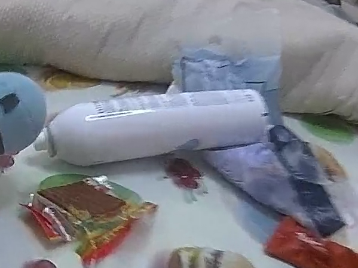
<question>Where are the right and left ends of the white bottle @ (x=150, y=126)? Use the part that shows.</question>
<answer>(x=268, y=115) and (x=33, y=142)</answer>
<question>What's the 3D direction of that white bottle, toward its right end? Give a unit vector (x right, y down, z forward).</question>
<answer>(0.91, -0.11, 0.40)</answer>
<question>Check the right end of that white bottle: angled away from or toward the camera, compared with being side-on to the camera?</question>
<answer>away</answer>
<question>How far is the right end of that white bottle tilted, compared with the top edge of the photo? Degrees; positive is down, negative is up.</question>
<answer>-7</answer>
